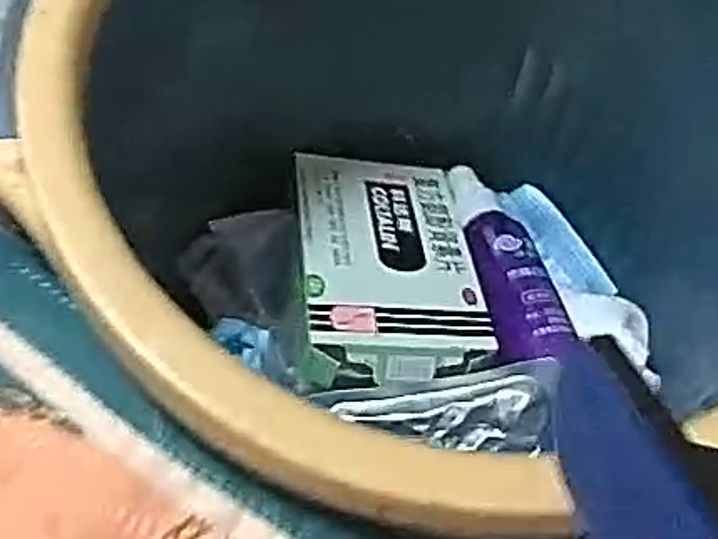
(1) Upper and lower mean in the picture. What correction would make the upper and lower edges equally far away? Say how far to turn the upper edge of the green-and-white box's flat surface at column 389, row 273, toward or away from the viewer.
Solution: turn it toward the viewer by 51 deg
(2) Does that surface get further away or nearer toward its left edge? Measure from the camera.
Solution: nearer
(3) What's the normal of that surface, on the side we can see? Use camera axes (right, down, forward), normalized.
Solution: (0.16, -0.77, -0.61)
